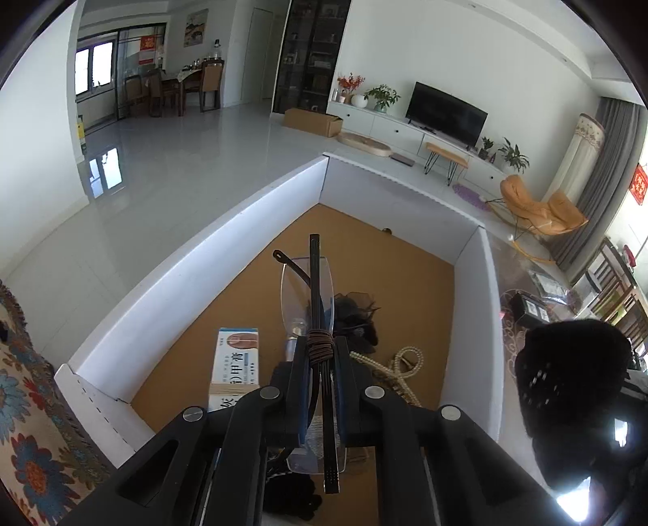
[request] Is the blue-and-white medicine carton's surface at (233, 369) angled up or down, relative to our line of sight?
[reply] up
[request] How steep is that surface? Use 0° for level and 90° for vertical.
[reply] 13 deg
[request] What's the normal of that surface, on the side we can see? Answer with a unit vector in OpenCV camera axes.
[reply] [0.14, -0.85, -0.51]
